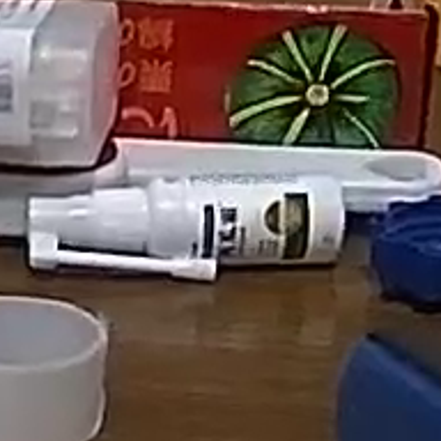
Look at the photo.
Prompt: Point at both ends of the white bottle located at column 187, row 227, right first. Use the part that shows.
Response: column 346, row 218 and column 28, row 234

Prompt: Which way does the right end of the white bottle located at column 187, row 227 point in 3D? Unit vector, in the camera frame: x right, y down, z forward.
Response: (0.99, -0.04, 0.11)

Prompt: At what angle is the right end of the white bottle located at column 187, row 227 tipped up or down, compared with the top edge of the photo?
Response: 3° up

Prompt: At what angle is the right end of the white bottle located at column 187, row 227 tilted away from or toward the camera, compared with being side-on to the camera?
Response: 5° away

